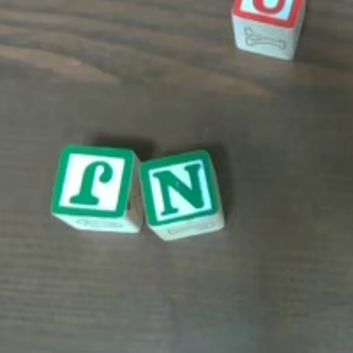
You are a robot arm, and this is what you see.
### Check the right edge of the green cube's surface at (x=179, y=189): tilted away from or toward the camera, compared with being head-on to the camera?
toward the camera

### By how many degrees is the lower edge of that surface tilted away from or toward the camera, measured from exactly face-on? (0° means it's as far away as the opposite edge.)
toward the camera by 14 degrees

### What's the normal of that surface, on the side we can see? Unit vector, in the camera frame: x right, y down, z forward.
x=-0.16, y=-0.26, z=-0.95

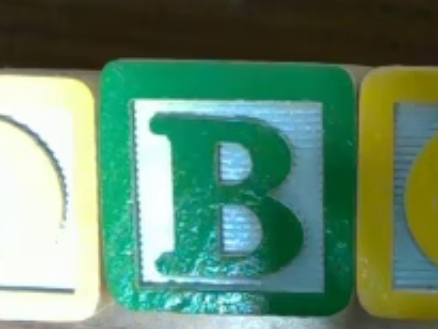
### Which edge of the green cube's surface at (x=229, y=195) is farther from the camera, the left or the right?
the left edge

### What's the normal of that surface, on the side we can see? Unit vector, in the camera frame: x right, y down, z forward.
x=-0.32, y=0.13, z=-0.94

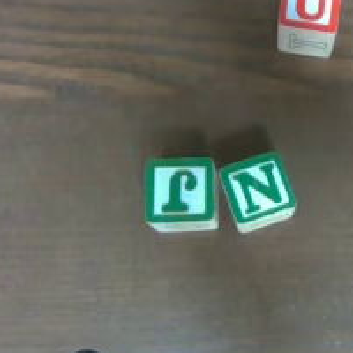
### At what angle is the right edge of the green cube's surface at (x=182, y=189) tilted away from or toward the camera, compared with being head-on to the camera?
toward the camera by 7 degrees

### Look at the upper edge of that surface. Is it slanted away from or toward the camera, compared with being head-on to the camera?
away from the camera

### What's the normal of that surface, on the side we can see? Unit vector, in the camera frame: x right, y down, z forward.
x=-0.14, y=-0.21, z=-0.97

